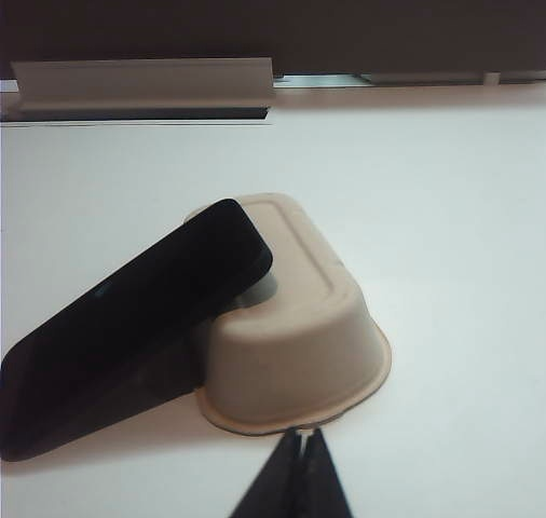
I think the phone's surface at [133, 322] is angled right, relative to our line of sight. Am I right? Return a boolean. False
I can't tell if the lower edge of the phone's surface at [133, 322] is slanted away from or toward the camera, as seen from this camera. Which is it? Toward.
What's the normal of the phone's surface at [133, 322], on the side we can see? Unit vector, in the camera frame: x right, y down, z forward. x=-0.49, y=-0.64, z=-0.59
